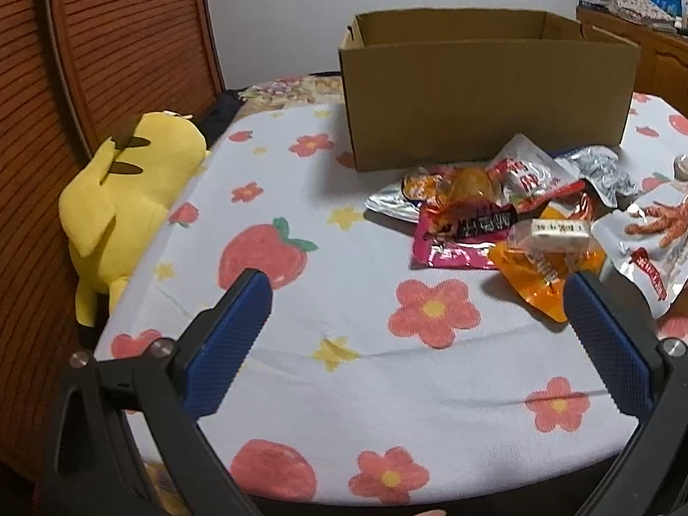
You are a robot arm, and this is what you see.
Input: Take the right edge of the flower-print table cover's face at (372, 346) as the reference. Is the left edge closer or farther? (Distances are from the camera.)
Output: farther
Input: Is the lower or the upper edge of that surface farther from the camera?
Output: the upper edge
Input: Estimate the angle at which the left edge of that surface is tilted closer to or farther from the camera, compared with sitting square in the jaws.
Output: 2 deg farther from the camera
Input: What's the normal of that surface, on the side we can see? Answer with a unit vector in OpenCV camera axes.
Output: x=-0.16, y=-0.69, z=-0.71
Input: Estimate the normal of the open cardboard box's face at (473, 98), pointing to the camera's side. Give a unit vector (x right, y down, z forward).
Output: x=-0.02, y=0.76, z=-0.64
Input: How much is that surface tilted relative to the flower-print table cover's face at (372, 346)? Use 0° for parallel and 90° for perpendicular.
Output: 86 deg
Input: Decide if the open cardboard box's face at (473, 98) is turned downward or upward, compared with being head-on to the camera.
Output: downward
